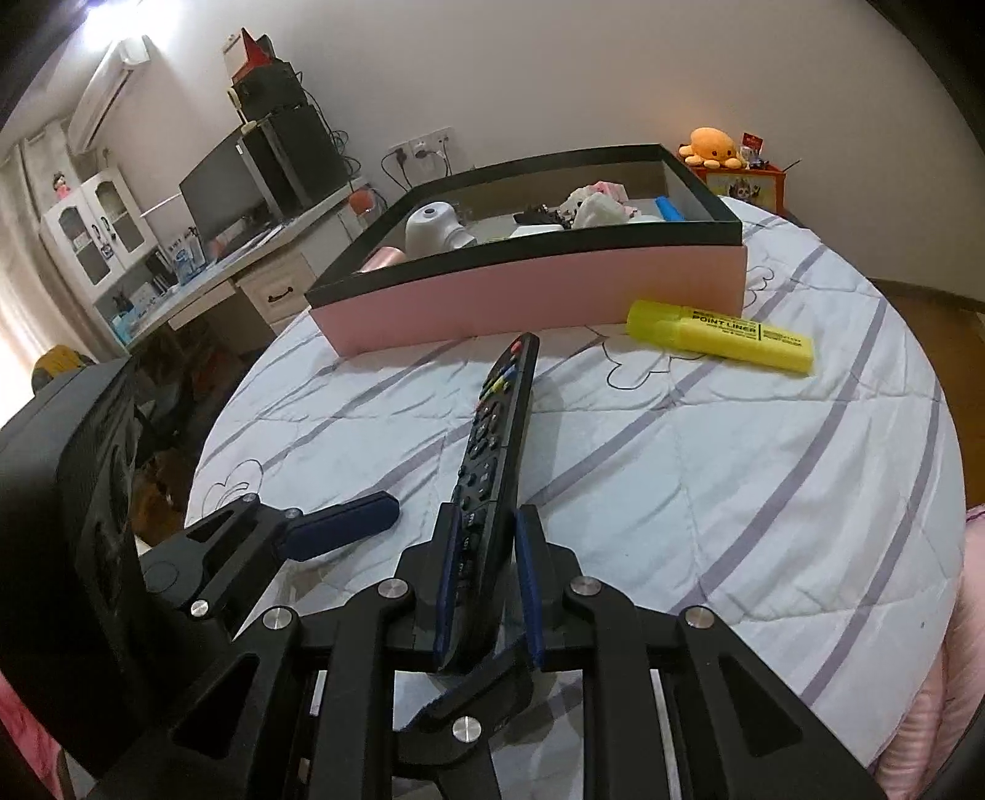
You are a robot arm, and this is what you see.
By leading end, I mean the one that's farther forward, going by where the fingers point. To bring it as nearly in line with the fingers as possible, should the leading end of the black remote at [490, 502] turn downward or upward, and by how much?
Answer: Turn it 33° down
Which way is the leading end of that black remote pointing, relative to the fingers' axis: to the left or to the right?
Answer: Right
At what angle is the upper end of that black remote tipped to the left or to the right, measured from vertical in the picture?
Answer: 8° right
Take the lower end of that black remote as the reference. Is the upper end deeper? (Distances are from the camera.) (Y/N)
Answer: Y
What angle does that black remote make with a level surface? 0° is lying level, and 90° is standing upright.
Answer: 3°
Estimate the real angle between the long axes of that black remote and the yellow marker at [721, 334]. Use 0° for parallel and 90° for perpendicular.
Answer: 65°
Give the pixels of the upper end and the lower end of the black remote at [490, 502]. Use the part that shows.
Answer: [513, 330] and [464, 671]
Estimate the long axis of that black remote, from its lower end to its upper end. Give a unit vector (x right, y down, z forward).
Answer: [0.12, -0.70, 0.71]
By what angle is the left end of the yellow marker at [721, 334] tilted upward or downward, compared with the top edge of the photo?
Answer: 13° up
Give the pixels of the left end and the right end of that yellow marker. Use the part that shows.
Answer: [627, 316] and [813, 358]
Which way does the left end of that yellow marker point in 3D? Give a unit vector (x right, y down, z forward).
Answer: [-0.82, -0.21, 0.53]
